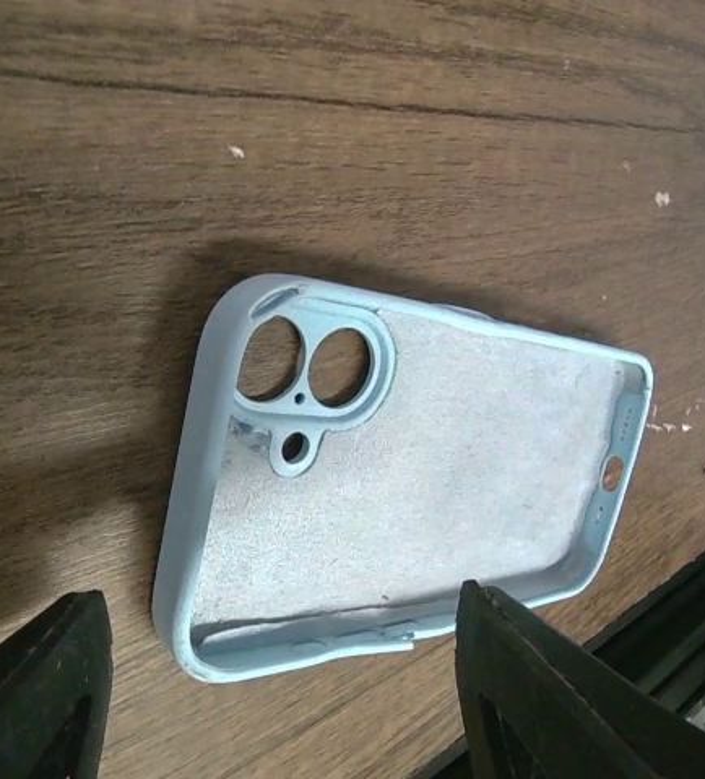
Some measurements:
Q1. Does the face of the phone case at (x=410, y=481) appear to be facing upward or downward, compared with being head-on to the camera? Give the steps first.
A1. Normal (right, down, forward): [0.65, 0.23, -0.72]
Result: Down

